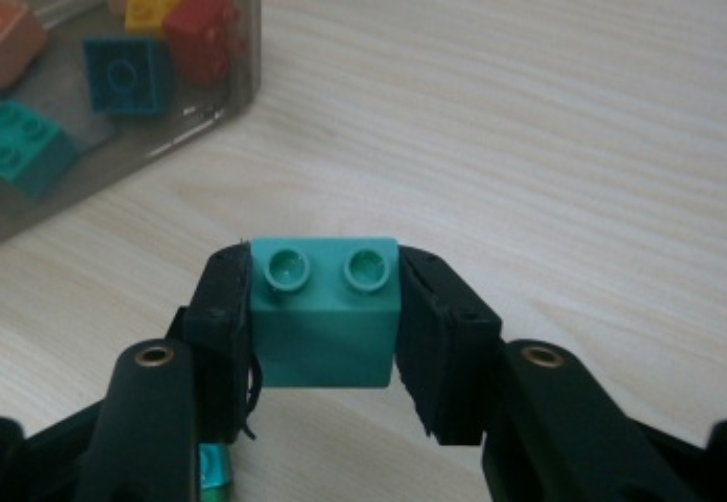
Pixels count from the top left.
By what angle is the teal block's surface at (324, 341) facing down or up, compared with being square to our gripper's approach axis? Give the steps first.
Normal (right, down, forward): [0.13, 0.53, -0.84]
Fingers: [-0.17, -0.31, 0.94]
Result: 14° down
